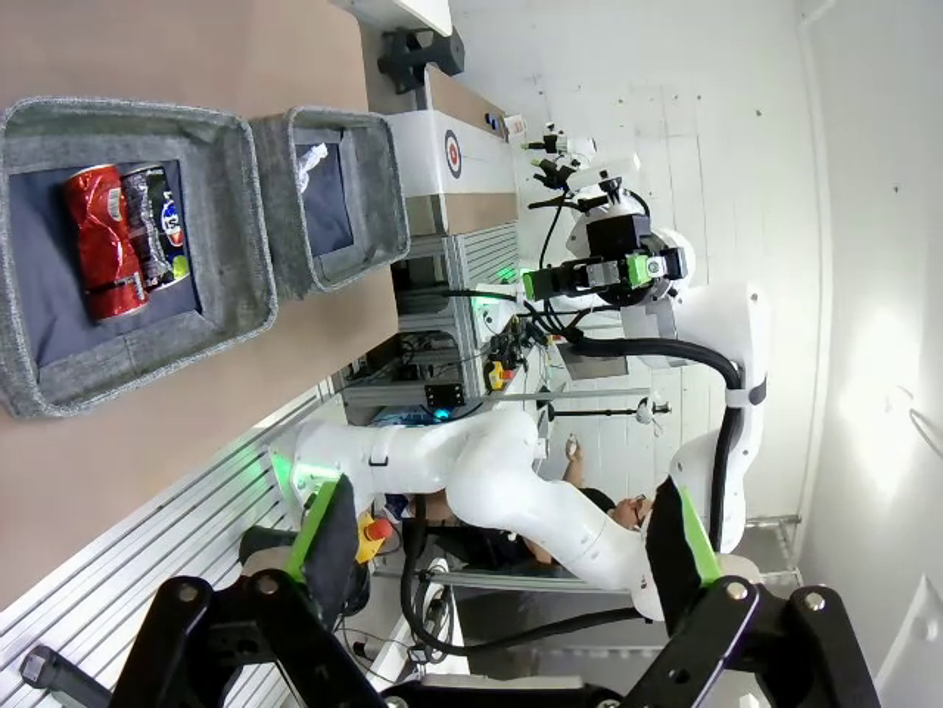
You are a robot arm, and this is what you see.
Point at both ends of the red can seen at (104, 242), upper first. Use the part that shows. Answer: (90, 167) and (121, 315)
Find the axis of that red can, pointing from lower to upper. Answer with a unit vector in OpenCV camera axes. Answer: [-0.13, -0.93, -0.34]
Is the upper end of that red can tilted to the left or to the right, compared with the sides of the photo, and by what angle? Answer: 12 degrees to the left
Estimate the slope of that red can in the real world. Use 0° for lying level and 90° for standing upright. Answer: 1 degree
